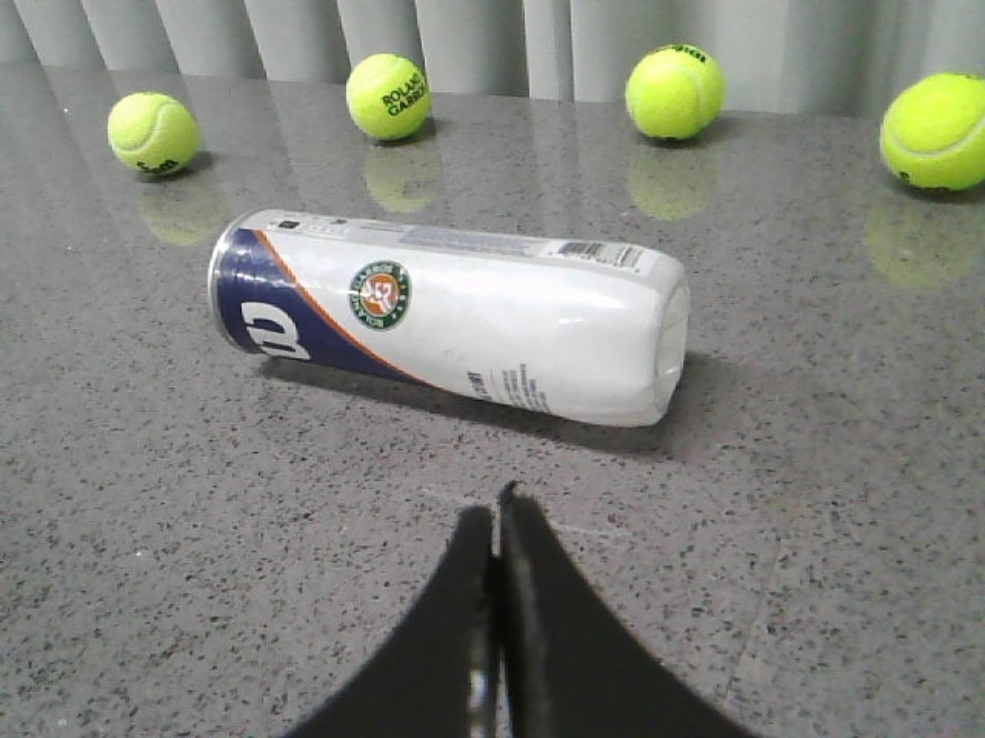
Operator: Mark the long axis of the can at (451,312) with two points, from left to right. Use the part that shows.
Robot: (209,265) and (683,356)
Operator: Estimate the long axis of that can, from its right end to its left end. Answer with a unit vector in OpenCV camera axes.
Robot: x=-0.92, y=-0.20, z=0.35
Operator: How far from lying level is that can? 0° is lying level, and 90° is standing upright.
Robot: 3 degrees
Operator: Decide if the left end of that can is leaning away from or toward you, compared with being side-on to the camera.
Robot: away
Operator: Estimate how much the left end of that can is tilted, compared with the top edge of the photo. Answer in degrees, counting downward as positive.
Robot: -11
